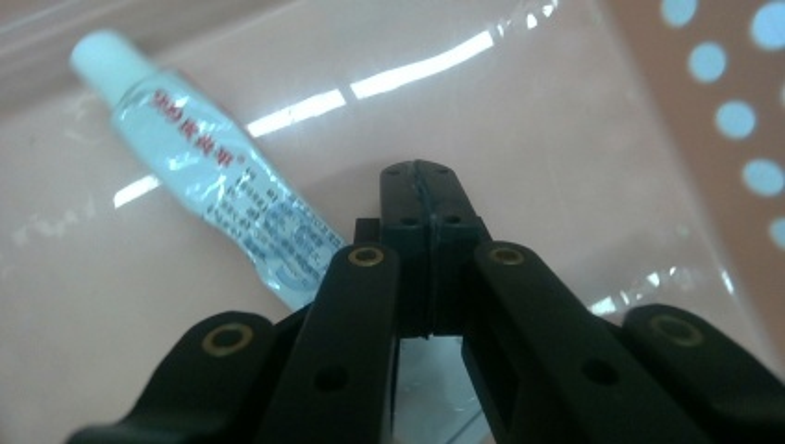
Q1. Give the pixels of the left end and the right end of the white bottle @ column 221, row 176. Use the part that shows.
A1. column 81, row 39 and column 329, row 281

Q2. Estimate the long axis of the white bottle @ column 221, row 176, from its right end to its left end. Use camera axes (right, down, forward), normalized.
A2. x=-0.71, y=-0.70, z=-0.03

